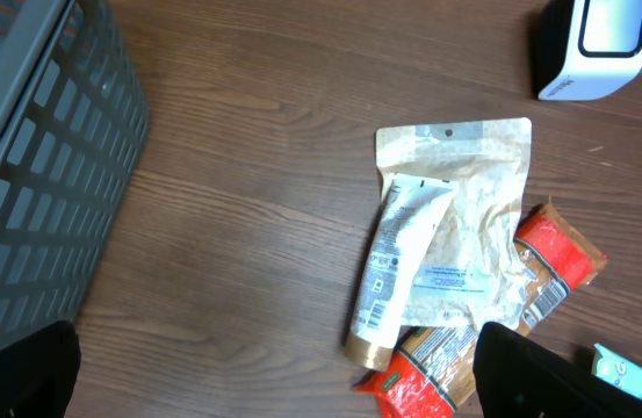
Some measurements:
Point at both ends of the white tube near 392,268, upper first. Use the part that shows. 420,174 and 363,365
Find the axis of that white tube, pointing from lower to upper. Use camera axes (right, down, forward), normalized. [0.31, -0.93, 0.21]
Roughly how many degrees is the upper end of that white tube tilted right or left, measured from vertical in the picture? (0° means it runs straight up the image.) 17° right
